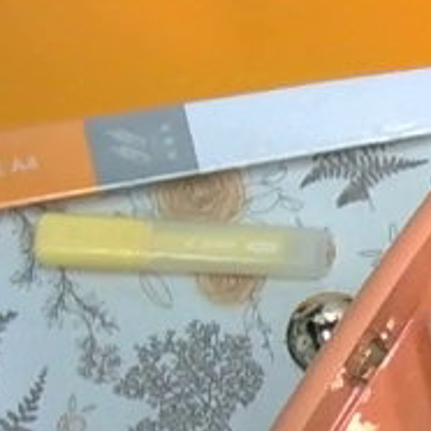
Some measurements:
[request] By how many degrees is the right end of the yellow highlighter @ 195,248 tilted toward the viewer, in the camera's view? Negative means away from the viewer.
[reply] 8
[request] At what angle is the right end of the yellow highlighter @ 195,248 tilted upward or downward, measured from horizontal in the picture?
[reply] down by 2 deg
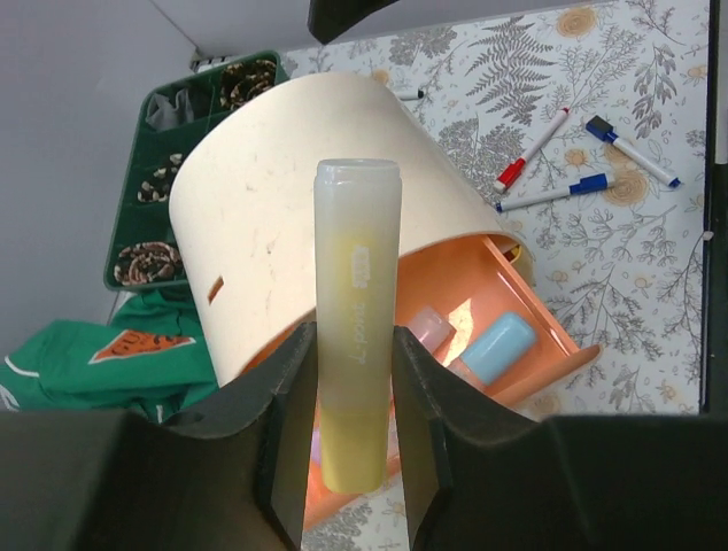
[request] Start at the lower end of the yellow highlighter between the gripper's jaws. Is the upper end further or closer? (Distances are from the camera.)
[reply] closer
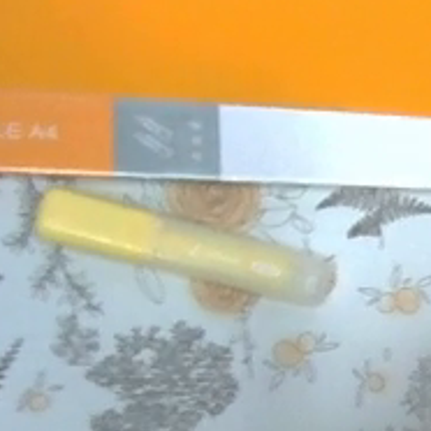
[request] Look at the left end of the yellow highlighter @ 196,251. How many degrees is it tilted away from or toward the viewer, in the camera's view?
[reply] away by 5 deg
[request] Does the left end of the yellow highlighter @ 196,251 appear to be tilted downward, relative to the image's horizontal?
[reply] no
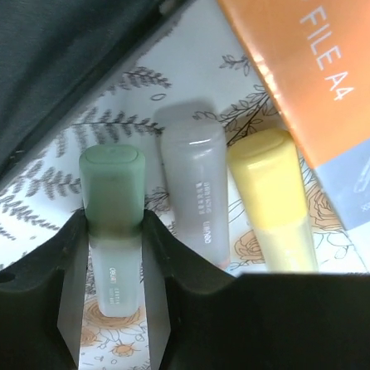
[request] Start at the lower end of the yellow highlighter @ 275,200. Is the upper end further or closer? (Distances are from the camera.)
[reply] closer
